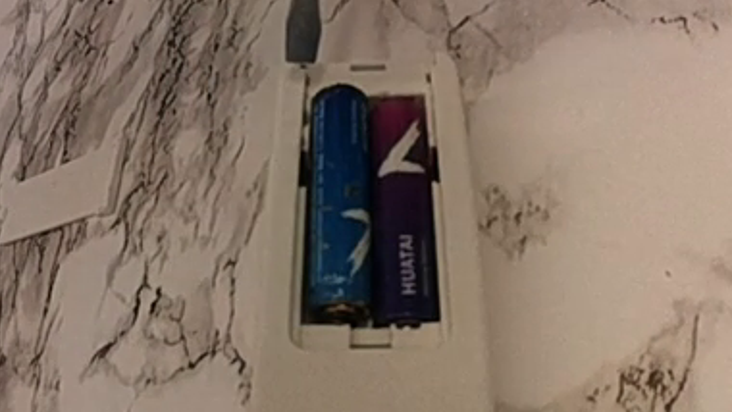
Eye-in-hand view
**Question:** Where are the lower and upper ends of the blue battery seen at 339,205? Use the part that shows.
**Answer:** 339,324 and 339,85

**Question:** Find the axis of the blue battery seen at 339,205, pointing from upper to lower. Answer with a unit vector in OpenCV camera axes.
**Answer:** [0.02, 0.86, -0.50]

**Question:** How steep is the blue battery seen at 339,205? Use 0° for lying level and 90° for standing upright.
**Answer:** 1 deg

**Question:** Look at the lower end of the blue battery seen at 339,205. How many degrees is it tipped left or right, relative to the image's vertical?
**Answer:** 0 deg

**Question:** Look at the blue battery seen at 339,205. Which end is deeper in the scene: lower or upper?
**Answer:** Upper

